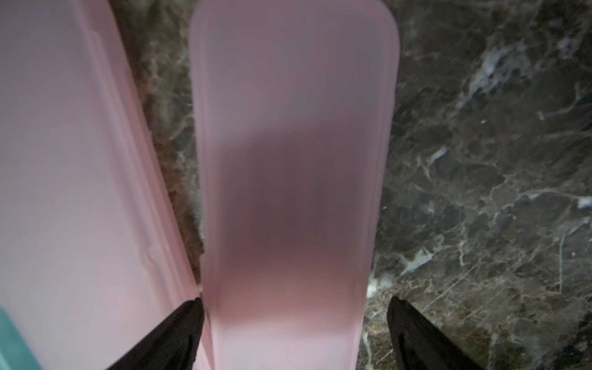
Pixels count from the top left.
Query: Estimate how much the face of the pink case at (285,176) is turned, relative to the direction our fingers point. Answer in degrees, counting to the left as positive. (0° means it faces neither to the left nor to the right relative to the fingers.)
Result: -4
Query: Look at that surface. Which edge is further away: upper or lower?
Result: the lower edge
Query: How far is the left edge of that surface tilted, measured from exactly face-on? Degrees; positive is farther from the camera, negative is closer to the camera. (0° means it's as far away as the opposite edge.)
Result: -1
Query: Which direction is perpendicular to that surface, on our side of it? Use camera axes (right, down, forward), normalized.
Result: x=0.07, y=0.25, z=-0.97
